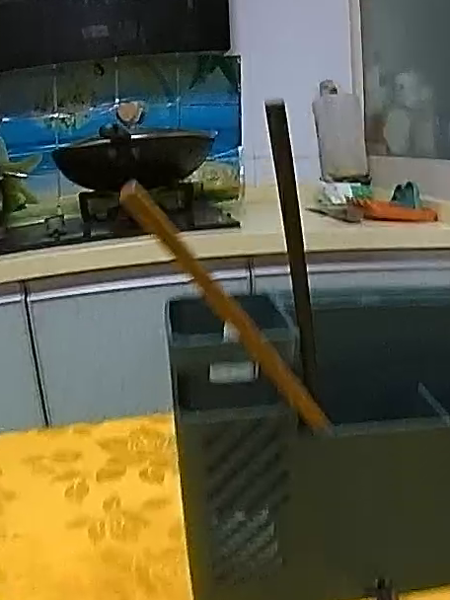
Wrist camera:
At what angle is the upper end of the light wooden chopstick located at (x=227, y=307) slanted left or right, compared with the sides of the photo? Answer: left by 39 degrees
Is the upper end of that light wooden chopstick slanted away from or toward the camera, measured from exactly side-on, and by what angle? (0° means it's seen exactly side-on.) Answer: toward by 35 degrees
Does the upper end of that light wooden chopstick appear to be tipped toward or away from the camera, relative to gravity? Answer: toward
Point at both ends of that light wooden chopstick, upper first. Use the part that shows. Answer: (x=124, y=185) and (x=326, y=433)
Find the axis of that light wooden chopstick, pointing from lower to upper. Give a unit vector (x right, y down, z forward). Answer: (-0.53, -0.66, -0.53)
